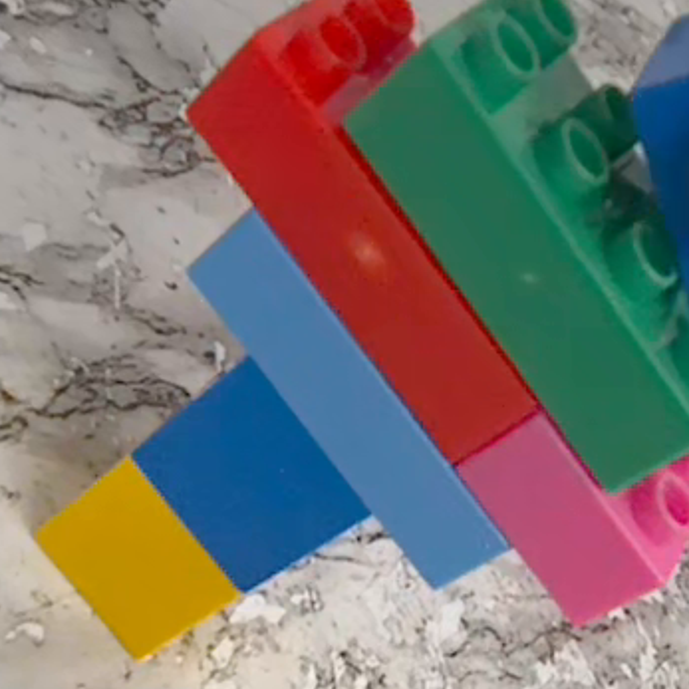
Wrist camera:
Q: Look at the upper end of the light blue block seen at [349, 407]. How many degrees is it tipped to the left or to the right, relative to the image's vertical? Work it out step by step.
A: Ends: upper [220, 237]; lower [476, 575]
Result: 37° to the left
